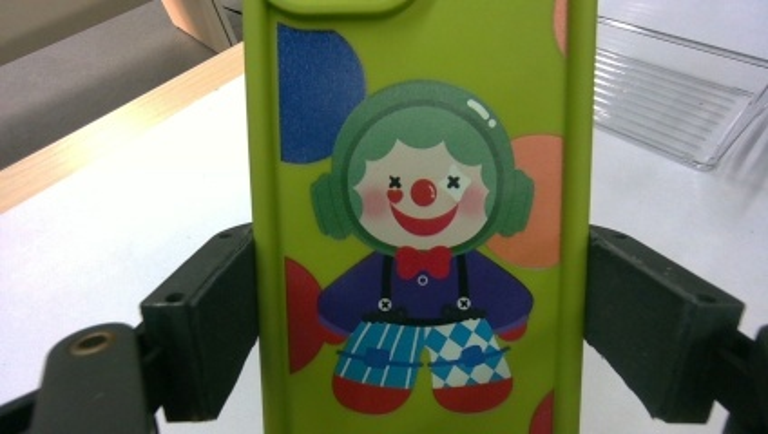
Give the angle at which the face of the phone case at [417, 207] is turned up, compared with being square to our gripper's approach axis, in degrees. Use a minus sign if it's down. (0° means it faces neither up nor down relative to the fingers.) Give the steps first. Normal (right, down, forward): [0.00, 0.11, -0.99]
Fingers: [0.00, -0.30, 0.95]
Result: 11
